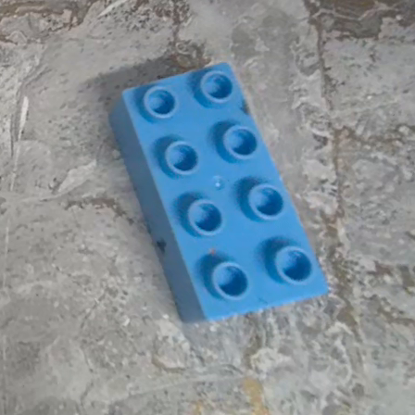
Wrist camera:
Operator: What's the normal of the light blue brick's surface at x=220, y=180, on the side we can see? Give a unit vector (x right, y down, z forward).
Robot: [0.30, -0.24, -0.92]
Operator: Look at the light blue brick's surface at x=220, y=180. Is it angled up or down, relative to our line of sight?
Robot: Up.
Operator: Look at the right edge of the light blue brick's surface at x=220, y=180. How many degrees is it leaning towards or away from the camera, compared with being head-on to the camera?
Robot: 19 deg away.
